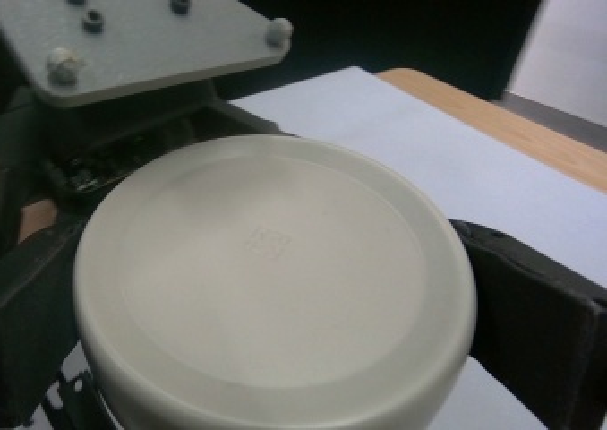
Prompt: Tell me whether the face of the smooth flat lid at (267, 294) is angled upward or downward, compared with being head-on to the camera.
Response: Up.

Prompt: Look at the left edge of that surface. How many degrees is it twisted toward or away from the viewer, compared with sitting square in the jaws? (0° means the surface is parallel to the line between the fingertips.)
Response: Toward by 1 deg.

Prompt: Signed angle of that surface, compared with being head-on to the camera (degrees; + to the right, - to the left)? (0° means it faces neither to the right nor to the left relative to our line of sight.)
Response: 7

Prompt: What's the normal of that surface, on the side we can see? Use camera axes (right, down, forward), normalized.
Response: [0.15, -0.72, -0.68]

